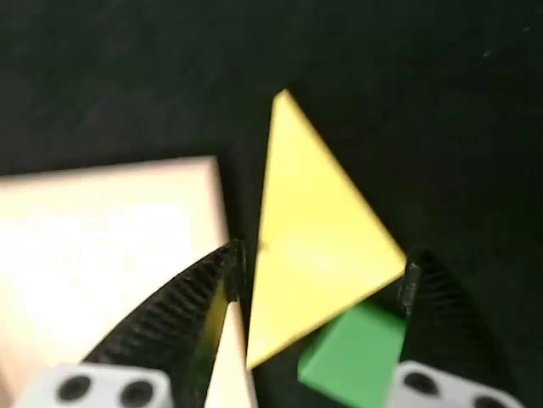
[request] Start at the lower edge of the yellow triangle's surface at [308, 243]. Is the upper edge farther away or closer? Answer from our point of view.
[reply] closer
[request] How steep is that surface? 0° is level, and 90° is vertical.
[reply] 2 degrees
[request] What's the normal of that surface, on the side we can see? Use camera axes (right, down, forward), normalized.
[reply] (-0.08, 0.38, -0.92)
